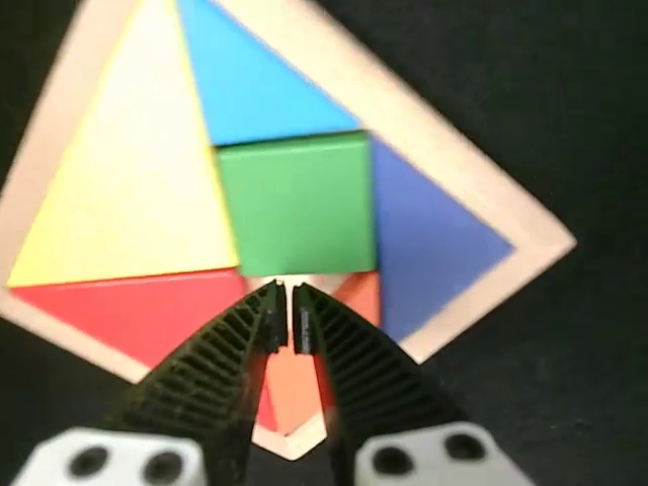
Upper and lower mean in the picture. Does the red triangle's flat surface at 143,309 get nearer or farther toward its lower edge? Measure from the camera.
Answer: farther
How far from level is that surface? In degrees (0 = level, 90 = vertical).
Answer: 2°
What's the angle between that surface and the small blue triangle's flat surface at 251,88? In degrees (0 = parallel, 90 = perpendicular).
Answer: 2°
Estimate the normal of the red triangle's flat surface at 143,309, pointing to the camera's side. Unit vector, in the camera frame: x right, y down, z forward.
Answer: [-0.06, 0.52, -0.85]
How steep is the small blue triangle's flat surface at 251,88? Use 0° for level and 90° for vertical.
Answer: 1°
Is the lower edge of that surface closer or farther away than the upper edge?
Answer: farther away
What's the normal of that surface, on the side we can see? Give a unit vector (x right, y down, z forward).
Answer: [-0.03, 0.50, -0.86]
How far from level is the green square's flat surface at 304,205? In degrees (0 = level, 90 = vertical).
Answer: 1°
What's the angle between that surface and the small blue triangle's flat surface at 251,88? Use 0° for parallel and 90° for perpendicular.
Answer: 1°
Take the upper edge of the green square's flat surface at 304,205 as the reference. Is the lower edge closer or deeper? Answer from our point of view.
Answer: deeper
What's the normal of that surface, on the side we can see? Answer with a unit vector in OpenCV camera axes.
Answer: [-0.04, 0.50, -0.87]
